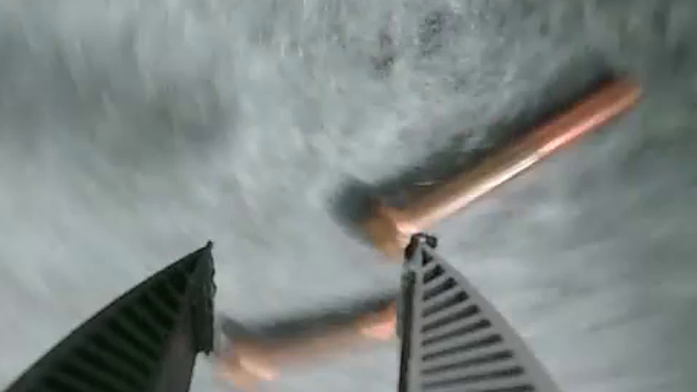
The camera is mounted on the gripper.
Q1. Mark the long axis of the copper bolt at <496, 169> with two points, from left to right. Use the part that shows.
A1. <373, 242> and <638, 85>

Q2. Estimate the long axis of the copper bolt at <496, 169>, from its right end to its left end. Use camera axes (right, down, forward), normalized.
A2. (-0.85, 0.53, 0.07)

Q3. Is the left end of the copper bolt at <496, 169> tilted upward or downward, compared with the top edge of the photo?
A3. down

